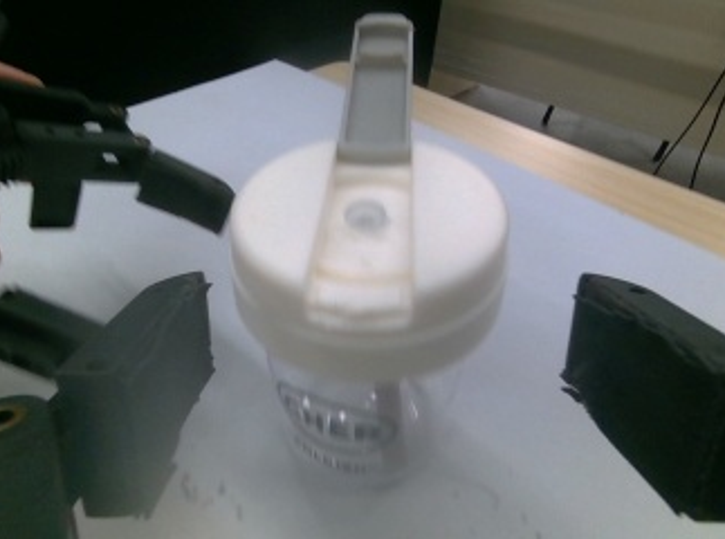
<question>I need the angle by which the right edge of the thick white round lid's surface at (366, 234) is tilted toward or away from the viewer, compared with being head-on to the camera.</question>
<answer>Toward by 2 deg.</answer>
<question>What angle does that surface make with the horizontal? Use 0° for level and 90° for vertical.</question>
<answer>2 deg.</answer>
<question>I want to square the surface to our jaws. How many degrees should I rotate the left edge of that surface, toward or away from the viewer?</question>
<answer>Turn it toward the viewer by 3 deg.</answer>
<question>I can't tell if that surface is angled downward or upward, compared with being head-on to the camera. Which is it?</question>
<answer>Up.</answer>
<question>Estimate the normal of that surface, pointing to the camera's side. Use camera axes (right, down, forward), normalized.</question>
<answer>[-0.03, -0.73, -0.68]</answer>
